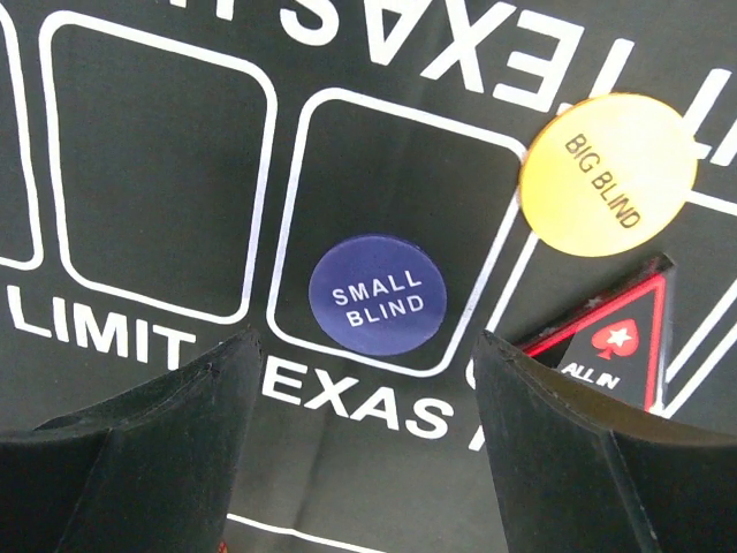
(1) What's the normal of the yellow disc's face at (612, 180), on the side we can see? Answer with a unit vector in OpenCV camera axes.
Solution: [-0.08, 0.45, -0.89]
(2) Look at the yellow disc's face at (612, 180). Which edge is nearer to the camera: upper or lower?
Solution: Upper.
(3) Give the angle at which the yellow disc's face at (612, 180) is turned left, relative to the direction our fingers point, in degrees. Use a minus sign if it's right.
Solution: 5
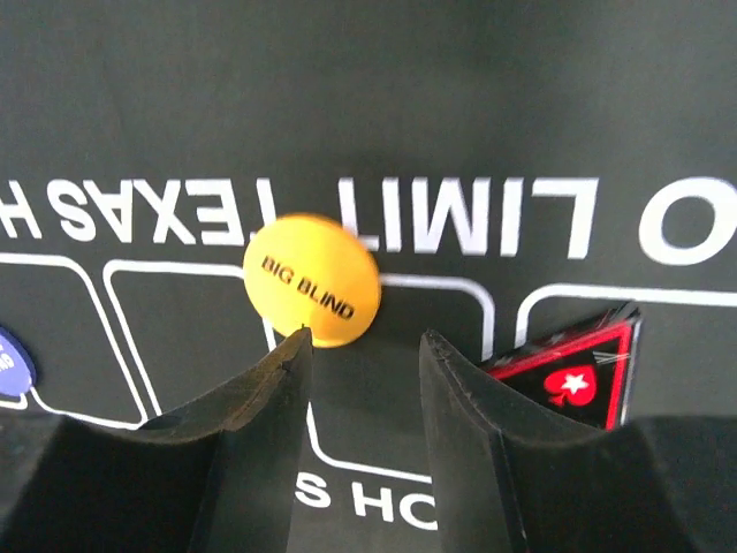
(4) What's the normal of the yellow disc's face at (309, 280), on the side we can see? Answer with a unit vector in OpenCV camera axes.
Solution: [-0.27, 0.43, -0.86]
